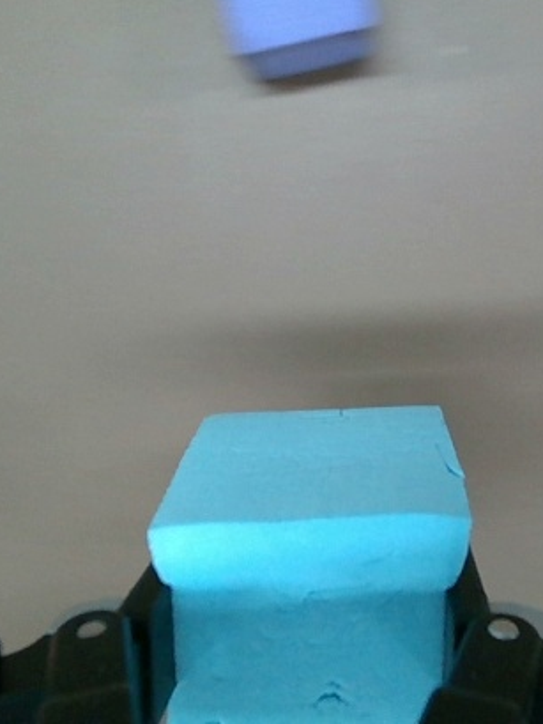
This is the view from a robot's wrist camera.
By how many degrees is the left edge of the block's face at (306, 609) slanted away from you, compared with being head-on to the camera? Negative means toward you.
3
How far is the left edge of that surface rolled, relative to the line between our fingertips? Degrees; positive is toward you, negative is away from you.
2
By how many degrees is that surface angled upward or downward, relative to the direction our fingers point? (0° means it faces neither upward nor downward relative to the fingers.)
Downward by 2°.
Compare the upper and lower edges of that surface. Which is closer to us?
The upper edge.
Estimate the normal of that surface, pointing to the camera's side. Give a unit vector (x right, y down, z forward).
(-0.10, 0.19, -0.98)
